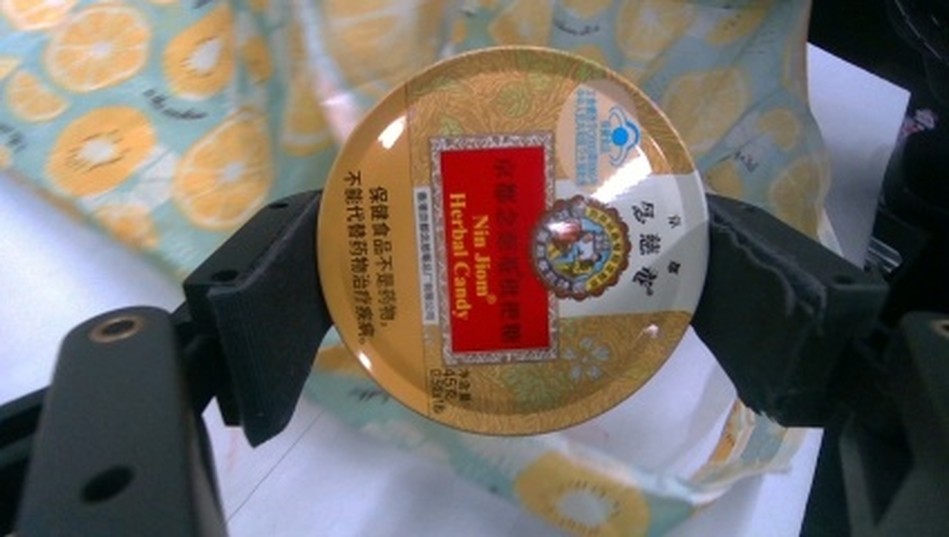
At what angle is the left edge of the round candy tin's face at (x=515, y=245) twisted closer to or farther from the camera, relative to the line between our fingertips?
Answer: 0°
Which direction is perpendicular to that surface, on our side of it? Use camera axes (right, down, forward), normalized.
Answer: x=0.00, y=0.02, z=-1.00
